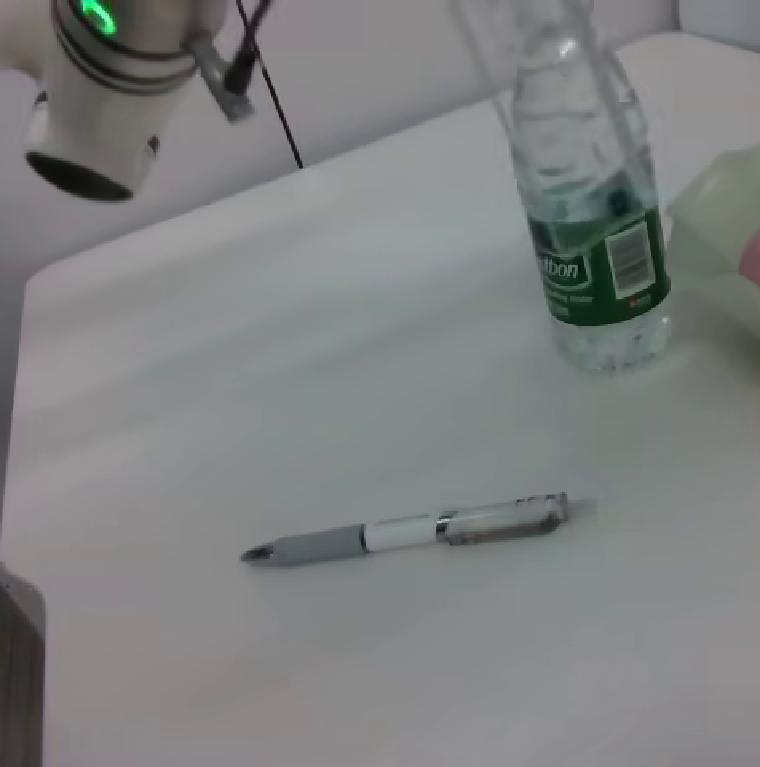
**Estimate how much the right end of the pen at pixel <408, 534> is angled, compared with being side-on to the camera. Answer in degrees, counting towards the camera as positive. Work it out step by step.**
Ends: right <569, 513>; left <241, 556>
Axis, left to right (right, down, forward): (0.94, -0.15, -0.30)
Result: 18

